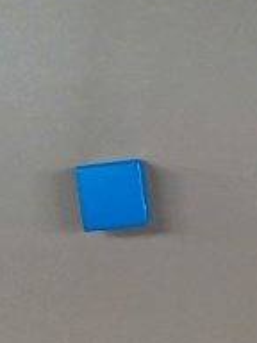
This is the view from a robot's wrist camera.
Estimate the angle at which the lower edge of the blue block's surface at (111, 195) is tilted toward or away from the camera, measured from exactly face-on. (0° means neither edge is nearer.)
away by 1°
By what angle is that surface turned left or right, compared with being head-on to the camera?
left by 7°
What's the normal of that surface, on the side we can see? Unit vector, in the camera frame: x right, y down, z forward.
[-0.10, -0.01, -0.99]
